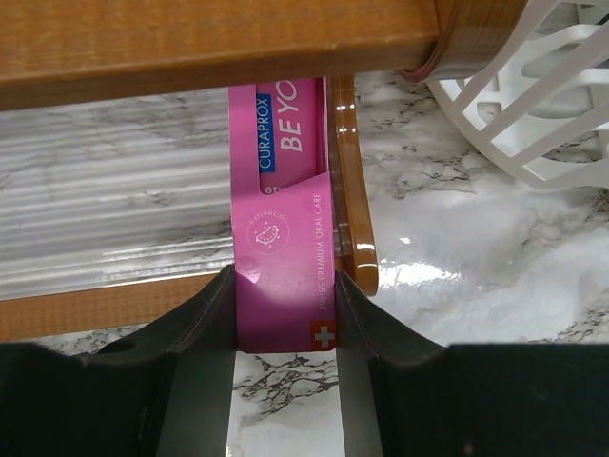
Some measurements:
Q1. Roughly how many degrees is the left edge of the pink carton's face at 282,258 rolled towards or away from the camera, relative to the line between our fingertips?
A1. 2° away

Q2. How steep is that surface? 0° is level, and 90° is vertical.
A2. 5°

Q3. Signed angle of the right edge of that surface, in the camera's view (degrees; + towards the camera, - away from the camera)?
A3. 6

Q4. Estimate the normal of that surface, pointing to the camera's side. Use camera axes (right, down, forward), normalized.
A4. (-0.04, -0.10, -0.99)

